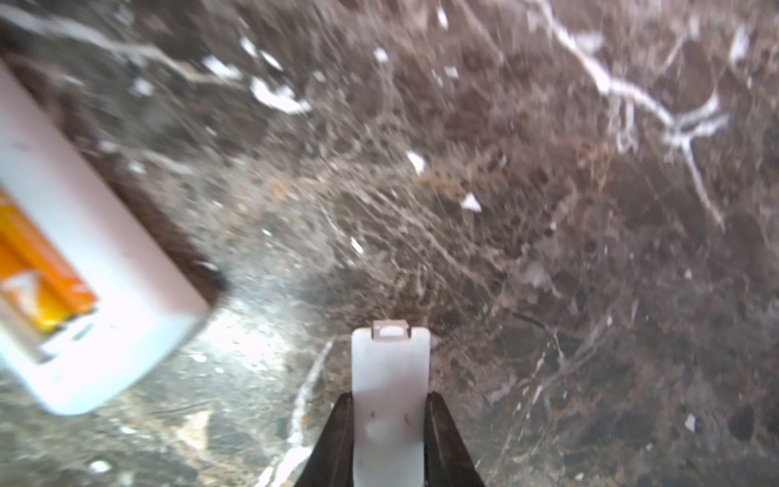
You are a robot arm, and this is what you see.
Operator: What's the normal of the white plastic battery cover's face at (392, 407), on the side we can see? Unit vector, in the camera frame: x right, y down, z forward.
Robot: x=0.10, y=0.13, z=-0.99
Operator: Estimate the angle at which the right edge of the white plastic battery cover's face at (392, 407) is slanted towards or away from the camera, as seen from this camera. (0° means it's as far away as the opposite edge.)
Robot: 7° away.
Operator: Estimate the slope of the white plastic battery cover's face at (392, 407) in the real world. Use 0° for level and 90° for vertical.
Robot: 7°.
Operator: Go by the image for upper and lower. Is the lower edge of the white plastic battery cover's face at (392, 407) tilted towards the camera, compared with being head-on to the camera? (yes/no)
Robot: No.
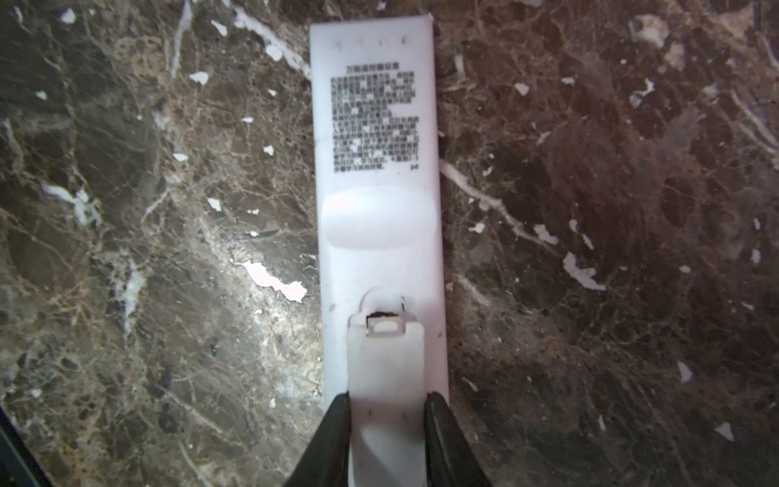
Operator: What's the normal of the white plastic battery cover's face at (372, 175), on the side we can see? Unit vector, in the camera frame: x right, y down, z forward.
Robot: x=-0.01, y=-0.05, z=-1.00
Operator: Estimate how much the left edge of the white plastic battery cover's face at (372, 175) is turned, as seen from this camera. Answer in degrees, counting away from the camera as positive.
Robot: 4
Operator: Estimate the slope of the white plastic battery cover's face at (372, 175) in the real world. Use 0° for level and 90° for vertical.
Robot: 1°.
